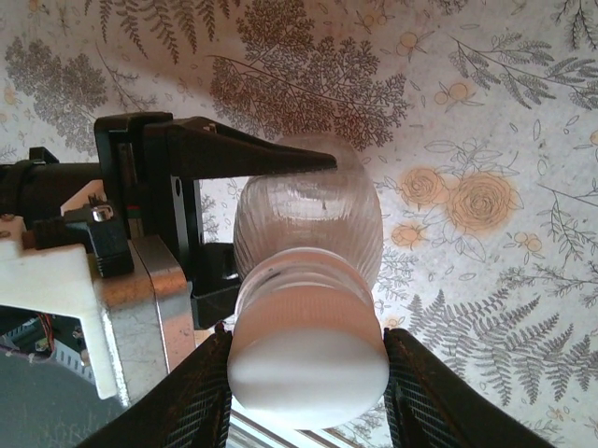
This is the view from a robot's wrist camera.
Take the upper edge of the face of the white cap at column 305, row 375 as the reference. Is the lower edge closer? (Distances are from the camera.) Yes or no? no
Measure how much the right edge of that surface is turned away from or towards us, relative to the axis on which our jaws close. away from us by 1 deg
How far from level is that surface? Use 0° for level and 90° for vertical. 19 deg
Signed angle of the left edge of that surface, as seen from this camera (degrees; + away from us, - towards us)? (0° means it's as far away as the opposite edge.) -2
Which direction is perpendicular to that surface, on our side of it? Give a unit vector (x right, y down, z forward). [0.01, 0.38, -0.93]
